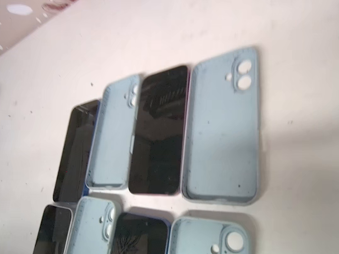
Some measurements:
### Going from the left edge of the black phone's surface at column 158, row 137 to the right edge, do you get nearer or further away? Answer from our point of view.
nearer

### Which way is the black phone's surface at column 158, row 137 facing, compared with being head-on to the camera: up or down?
up

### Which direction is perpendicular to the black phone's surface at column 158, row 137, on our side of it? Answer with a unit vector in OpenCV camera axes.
[-0.53, -0.38, -0.76]

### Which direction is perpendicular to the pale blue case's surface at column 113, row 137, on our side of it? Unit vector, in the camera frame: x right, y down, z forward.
[-0.53, -0.38, -0.76]

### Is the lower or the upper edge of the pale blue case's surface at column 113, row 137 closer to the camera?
the lower edge

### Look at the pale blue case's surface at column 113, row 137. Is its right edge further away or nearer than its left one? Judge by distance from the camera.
nearer

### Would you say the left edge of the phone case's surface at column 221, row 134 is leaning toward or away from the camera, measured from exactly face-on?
away from the camera

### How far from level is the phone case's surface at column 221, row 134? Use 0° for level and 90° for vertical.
0°

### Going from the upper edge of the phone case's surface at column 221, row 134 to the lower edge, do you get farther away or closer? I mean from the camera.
closer

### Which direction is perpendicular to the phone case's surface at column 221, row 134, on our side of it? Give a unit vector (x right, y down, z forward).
[-0.53, -0.39, -0.76]

